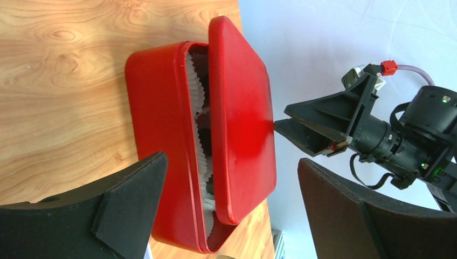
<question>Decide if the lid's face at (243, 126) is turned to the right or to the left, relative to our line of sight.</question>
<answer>right</answer>
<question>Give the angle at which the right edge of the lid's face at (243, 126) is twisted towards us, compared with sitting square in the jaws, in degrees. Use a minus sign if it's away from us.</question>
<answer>-68</answer>
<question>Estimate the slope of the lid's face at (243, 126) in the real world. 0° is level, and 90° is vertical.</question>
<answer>5 degrees</answer>
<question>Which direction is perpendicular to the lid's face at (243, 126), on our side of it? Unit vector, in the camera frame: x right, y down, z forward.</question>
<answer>x=0.92, y=-0.07, z=-0.39</answer>
